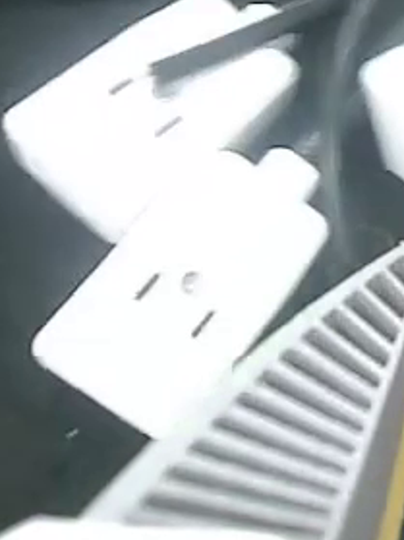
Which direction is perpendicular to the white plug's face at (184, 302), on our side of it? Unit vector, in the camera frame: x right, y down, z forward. [-0.06, -0.21, -0.98]
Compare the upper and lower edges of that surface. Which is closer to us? lower
